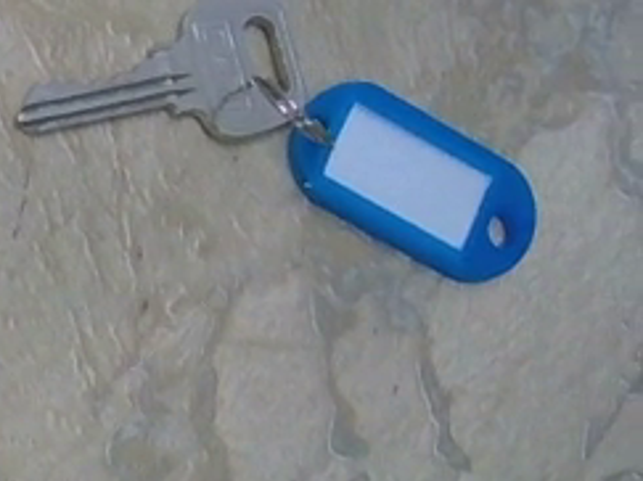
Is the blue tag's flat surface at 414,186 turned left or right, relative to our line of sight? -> Right.
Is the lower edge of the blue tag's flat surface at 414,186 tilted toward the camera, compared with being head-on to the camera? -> Yes.
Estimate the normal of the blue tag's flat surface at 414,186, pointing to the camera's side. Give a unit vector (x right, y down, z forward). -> x=0.65, y=-0.25, z=-0.72
